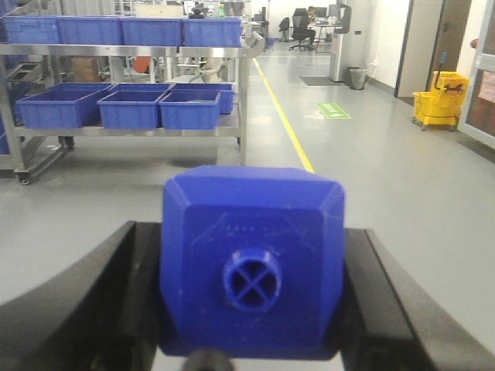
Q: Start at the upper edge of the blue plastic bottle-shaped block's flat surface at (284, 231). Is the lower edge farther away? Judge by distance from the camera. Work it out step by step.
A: Normal (right, down, forward): [0.00, 0.22, -0.98]
Result: yes
